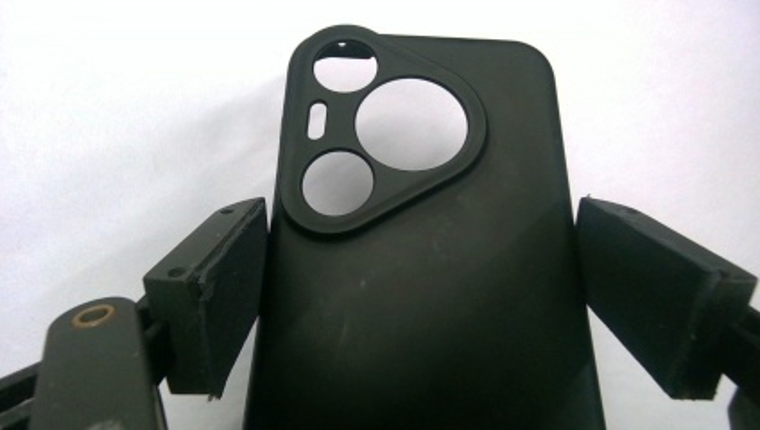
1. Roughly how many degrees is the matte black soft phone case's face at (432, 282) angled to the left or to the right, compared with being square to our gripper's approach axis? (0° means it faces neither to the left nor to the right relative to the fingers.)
left by 1°
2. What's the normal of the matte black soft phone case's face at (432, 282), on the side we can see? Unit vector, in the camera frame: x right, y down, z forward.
(-0.01, -0.27, -0.96)
